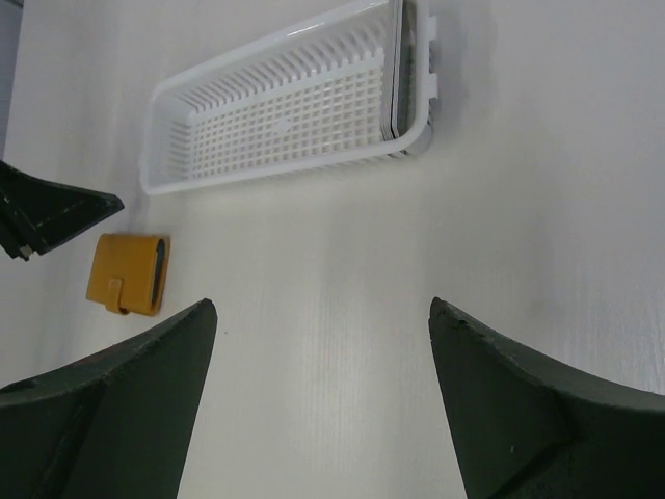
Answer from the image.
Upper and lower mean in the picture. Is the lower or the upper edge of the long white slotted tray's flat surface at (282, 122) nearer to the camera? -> lower
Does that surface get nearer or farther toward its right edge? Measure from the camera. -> nearer
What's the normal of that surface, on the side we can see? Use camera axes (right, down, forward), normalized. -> x=-0.53, y=-0.11, z=-0.84
